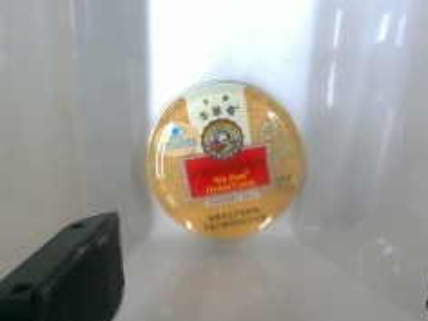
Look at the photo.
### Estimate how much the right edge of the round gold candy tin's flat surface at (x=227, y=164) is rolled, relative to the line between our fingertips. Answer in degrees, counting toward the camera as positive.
-4

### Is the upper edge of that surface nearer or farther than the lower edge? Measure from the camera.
Nearer

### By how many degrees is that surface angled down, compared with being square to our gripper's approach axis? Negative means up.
2

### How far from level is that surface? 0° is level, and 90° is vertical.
1 deg

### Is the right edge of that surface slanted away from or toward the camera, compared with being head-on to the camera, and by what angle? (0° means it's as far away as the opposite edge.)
3 deg away

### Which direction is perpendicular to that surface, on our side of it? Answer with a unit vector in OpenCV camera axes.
x=0.02, y=0.20, z=-0.98

